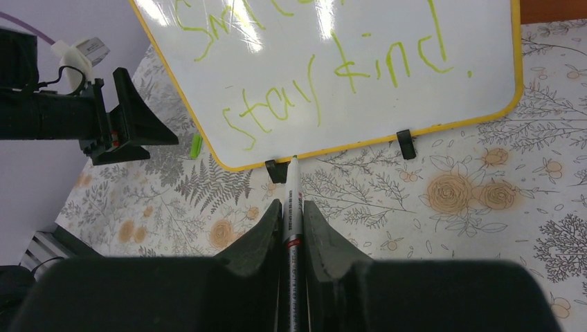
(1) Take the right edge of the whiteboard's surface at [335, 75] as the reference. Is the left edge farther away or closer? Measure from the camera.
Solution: Farther away
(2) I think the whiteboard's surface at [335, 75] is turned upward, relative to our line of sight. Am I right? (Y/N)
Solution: N
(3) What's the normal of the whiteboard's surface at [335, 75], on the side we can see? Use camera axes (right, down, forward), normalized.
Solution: (-0.31, 0.51, -0.80)
